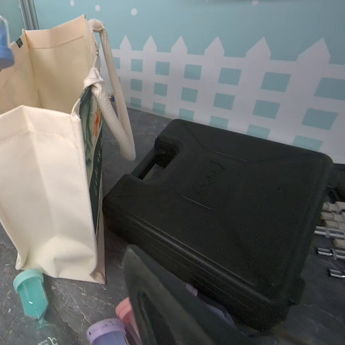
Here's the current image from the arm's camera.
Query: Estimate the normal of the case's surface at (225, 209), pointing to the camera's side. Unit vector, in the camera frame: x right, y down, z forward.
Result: (0.13, -0.64, -0.76)
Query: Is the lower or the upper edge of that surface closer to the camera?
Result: Lower.
